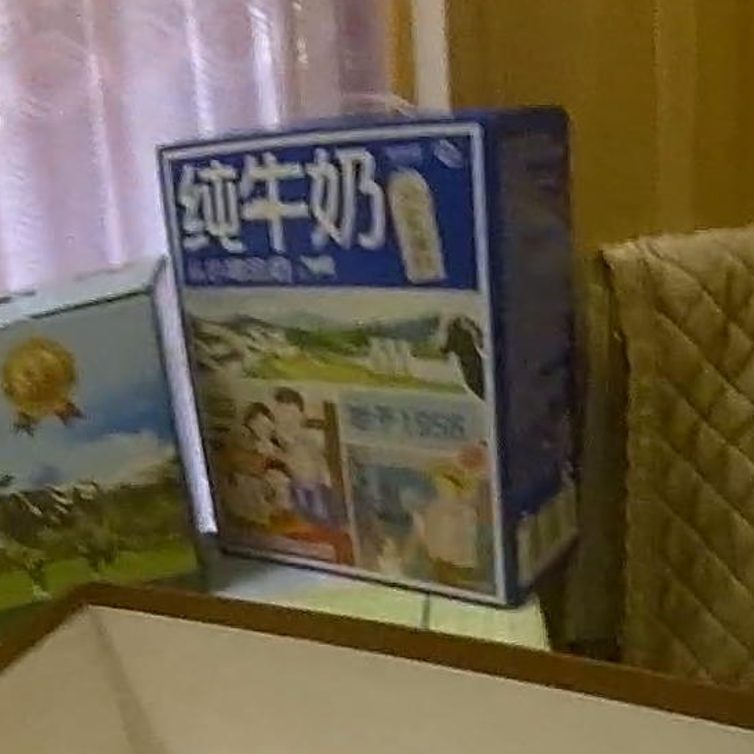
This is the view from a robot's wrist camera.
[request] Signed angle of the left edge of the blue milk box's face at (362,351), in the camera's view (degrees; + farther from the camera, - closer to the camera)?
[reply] 35
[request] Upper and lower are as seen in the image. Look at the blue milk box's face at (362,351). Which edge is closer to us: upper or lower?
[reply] upper
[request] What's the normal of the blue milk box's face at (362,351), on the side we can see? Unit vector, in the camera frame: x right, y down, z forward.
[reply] x=-0.54, y=0.28, z=-0.79
